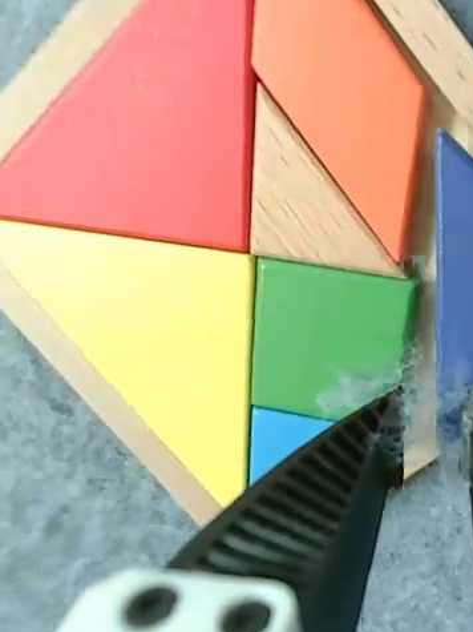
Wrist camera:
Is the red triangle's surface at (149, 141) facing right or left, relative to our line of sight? left
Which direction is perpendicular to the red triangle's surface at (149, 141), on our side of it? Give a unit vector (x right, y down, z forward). x=-0.42, y=0.23, z=-0.88
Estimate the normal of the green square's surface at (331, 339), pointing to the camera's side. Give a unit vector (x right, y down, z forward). x=-0.39, y=0.23, z=-0.89
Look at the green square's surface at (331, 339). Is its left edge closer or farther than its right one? farther
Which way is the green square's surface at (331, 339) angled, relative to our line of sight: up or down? down
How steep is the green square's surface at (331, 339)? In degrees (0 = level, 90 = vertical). 1 deg
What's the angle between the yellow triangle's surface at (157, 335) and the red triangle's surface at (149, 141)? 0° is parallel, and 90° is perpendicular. 1 deg
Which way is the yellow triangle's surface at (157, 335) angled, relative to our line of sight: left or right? left
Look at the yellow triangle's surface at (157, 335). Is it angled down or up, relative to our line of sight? down
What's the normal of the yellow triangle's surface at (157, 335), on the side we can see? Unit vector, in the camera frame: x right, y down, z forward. x=-0.41, y=0.24, z=-0.88
